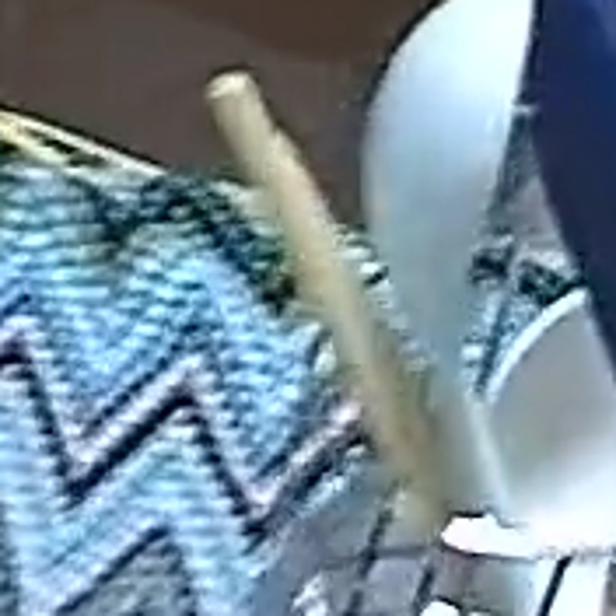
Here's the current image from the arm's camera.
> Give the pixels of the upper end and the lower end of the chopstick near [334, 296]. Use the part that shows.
[224, 72] and [444, 518]
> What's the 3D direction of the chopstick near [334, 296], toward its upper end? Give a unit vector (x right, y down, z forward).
(-0.40, -0.82, -0.41)
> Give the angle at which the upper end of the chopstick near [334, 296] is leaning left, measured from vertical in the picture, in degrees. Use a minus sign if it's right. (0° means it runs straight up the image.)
26
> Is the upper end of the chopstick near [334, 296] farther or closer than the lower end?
closer
